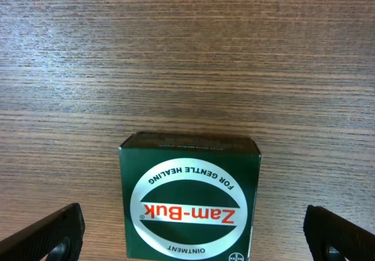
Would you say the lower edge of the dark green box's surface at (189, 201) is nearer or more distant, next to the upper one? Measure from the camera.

more distant

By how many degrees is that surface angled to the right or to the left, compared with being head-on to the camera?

left by 7 degrees

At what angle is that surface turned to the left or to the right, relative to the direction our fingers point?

left by 3 degrees

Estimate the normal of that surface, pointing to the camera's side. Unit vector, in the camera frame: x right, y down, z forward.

[-0.12, 0.26, -0.96]

